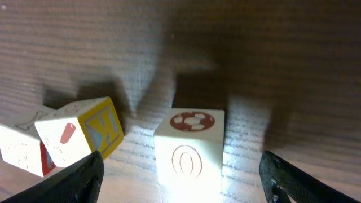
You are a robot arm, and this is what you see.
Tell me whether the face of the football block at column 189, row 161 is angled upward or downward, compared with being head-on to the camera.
Downward

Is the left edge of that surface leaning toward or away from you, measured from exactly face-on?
Away from me

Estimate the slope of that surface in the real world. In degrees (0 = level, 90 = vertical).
3 deg

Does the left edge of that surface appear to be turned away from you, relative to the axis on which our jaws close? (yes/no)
Yes

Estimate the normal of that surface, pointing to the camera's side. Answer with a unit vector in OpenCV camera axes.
[-0.23, 0.32, -0.92]

